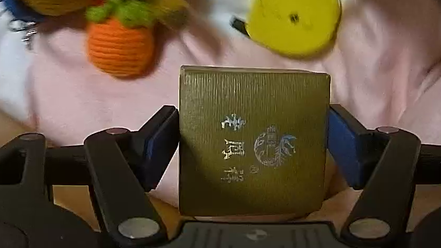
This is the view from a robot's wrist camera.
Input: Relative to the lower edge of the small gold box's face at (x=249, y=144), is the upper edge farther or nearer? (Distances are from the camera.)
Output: Nearer.
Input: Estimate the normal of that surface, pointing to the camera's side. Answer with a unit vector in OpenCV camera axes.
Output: (-0.03, 0.24, -0.97)
